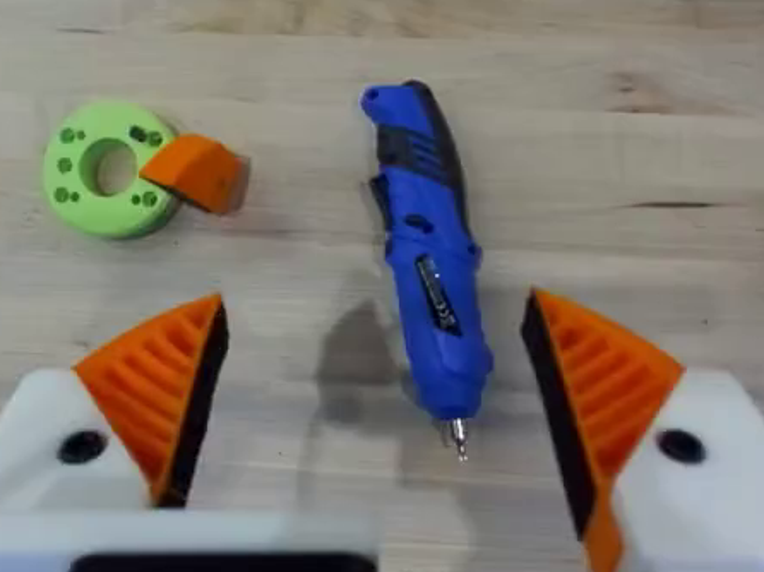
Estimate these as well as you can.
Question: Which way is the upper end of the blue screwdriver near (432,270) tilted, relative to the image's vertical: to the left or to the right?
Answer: To the left

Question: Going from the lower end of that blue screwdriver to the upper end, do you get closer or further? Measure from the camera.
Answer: Further

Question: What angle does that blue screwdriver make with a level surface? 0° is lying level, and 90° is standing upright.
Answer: 3 degrees

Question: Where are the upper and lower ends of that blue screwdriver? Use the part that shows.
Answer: (399,81) and (464,459)

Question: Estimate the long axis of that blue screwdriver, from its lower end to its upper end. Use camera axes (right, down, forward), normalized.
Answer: x=-0.15, y=-0.98, z=0.13

